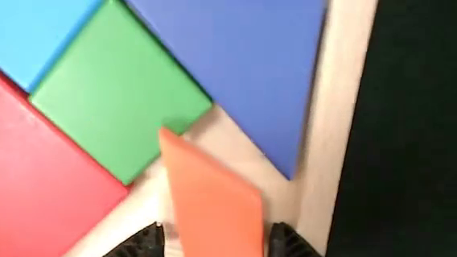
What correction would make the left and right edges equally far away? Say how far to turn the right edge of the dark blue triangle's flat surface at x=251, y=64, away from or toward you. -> Turn it toward me by 6 degrees
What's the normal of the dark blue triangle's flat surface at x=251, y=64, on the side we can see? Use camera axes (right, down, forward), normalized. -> x=0.05, y=0.29, z=-0.96
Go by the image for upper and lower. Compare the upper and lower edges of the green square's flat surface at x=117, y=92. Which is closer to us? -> The upper edge
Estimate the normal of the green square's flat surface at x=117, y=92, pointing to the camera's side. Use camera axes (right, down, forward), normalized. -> x=0.03, y=0.32, z=-0.95
